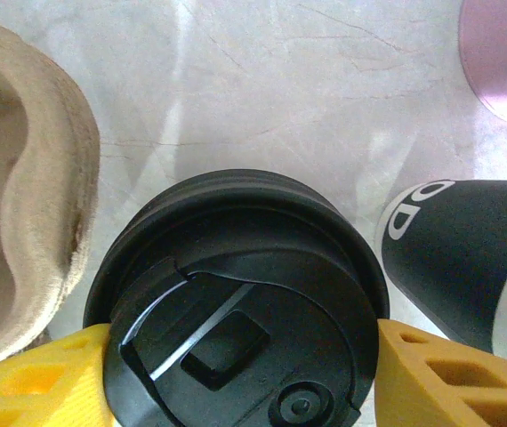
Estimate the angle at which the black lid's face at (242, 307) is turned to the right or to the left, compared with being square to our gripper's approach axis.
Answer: 6 deg to the right.
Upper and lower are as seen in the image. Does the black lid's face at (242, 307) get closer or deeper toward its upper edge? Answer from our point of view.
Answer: Closer.
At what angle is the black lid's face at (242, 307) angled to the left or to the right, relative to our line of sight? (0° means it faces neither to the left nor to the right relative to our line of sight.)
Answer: 6 deg to the right.
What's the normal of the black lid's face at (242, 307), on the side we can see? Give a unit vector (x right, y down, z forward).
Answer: [0.13, 0.20, -0.97]
